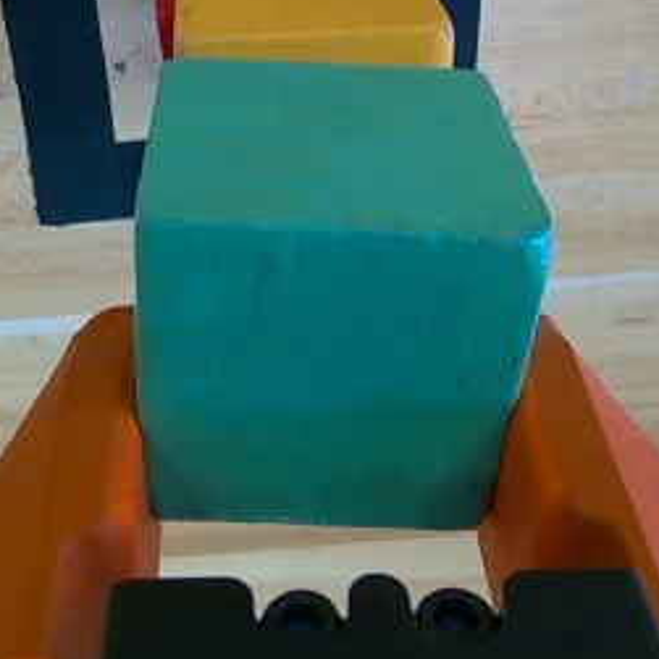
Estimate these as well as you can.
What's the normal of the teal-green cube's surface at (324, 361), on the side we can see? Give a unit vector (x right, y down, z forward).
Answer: [0.02, 0.62, -0.78]
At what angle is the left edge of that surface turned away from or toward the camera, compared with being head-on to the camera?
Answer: Toward the camera by 1 deg
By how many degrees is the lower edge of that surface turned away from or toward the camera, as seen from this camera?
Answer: Away from the camera by 40 deg
